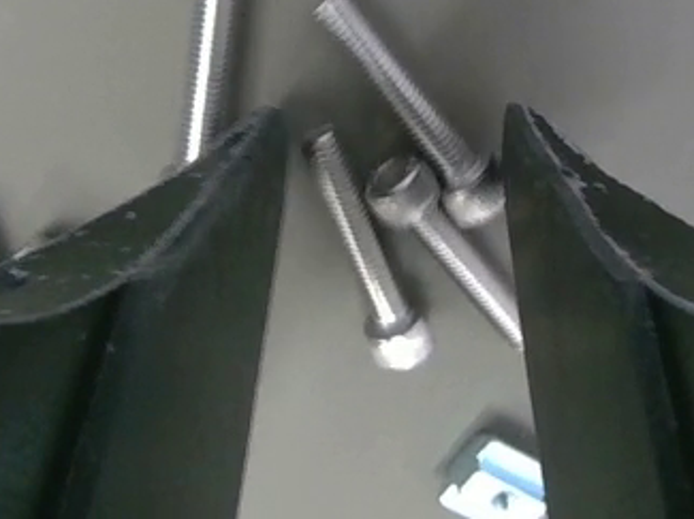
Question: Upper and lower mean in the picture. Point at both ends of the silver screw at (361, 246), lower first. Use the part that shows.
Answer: (411, 369) and (314, 130)

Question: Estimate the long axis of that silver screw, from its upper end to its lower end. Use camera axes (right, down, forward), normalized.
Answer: x=0.35, y=0.81, z=0.47

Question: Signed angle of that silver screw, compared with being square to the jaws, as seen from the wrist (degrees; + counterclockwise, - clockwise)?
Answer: 23

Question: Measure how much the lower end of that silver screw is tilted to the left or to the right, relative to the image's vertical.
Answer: Right by 22°.

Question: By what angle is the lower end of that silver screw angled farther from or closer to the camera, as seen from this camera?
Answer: Farther by 28°.

